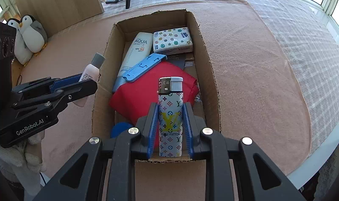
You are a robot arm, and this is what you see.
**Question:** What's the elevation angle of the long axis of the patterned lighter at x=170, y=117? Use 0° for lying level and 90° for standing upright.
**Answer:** 25 deg.

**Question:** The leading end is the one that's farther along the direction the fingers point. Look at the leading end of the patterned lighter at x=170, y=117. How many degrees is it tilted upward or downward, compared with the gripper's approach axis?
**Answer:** 69 deg upward.

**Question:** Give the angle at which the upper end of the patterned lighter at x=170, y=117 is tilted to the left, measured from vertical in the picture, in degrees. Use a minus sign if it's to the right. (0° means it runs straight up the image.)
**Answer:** 2

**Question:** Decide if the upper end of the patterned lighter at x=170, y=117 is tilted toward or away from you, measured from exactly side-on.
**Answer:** Toward me.

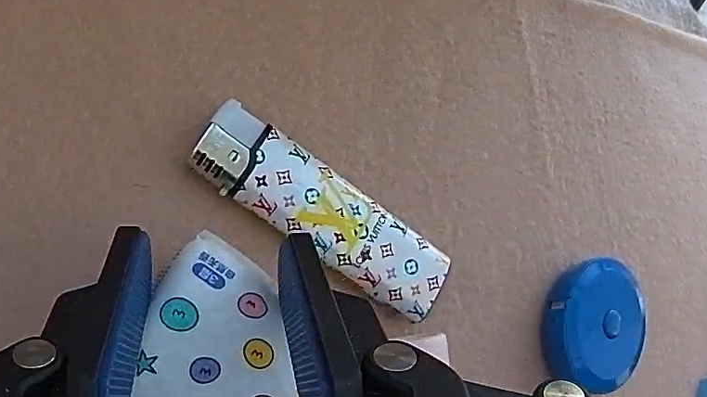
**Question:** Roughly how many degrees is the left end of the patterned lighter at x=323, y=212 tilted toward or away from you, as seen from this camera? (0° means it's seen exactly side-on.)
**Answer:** 12 deg toward me.

